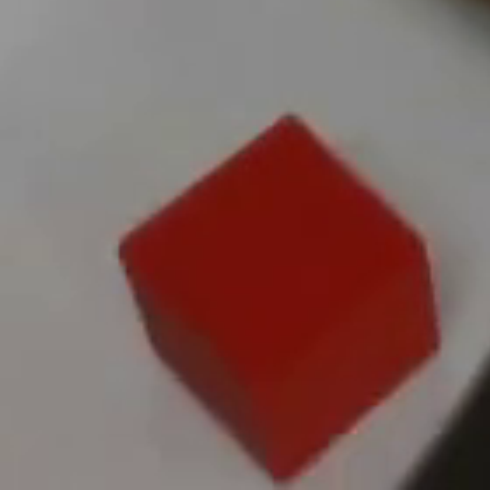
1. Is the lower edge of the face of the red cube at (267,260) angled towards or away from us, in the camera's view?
towards us
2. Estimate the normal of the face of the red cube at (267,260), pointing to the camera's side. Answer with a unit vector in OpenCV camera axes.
x=-0.12, y=-0.51, z=-0.85
